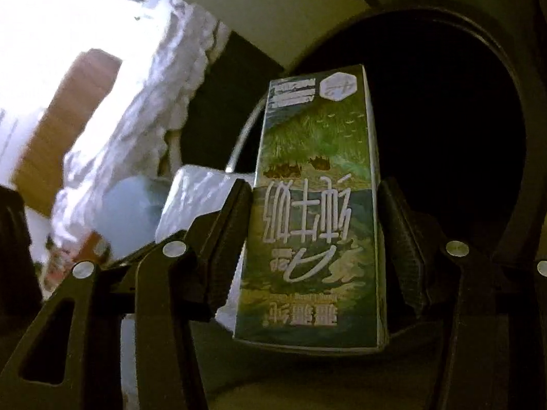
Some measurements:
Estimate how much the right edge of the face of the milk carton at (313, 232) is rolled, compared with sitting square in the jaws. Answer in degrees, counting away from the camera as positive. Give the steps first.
Normal (right, down, forward): [-0.37, -0.37, -0.85]
Line between the fingertips: [0.99, 0.02, -0.12]
Result: -16

